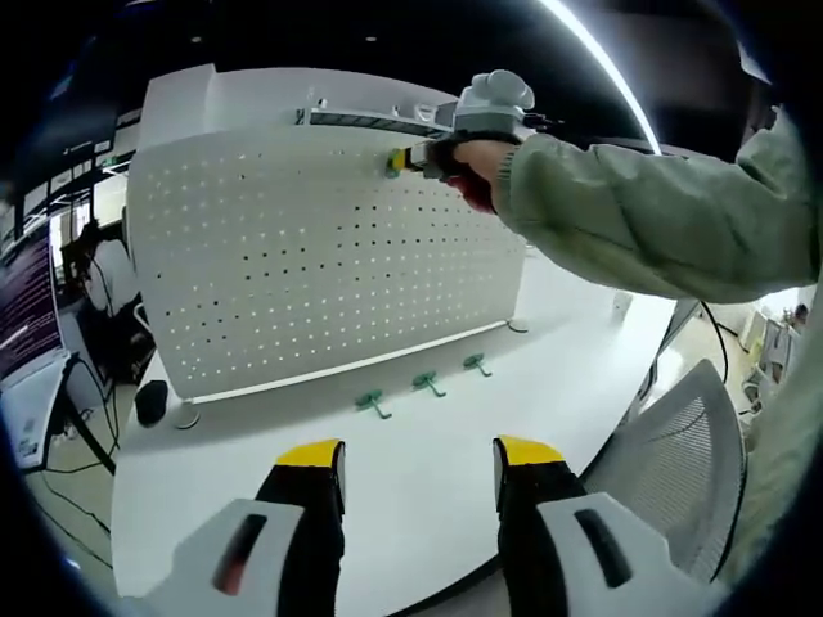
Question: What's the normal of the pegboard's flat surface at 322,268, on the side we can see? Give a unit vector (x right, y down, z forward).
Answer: [0.52, 0.36, -0.77]

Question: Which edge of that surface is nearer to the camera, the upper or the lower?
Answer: Upper

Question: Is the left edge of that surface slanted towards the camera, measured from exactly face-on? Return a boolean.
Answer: True

